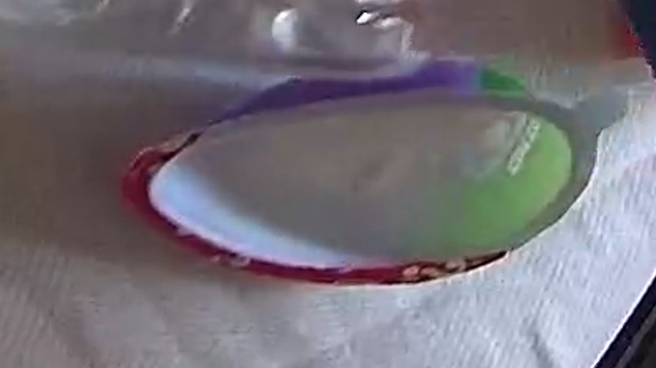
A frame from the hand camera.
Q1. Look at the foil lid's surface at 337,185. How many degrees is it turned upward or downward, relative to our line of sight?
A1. downward by 12 degrees

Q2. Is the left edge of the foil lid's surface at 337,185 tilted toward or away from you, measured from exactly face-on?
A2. toward me

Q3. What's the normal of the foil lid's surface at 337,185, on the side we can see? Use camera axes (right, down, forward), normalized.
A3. [0.26, 0.21, -0.94]

